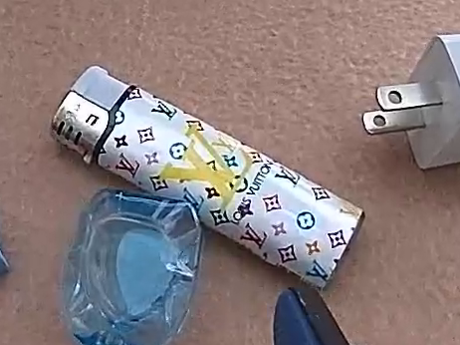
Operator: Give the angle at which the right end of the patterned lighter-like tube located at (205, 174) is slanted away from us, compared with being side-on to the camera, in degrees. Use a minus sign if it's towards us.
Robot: -11
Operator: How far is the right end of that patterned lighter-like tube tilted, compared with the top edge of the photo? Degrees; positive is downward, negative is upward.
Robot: 29
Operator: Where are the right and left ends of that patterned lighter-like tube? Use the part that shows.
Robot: (346, 251) and (64, 96)
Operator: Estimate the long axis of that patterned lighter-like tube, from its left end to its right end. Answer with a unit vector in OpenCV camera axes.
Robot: x=0.87, y=0.47, z=-0.14
